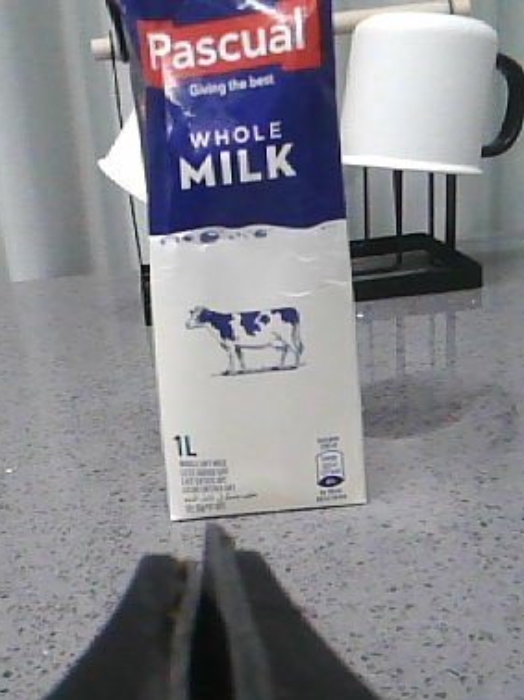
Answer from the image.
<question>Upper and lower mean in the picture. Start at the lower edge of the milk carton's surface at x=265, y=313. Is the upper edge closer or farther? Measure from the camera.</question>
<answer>closer</answer>
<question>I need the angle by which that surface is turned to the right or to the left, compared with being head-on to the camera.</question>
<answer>to the right by 5°</answer>
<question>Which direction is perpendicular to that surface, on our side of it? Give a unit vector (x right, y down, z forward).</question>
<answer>(0.09, 0.36, -0.93)</answer>
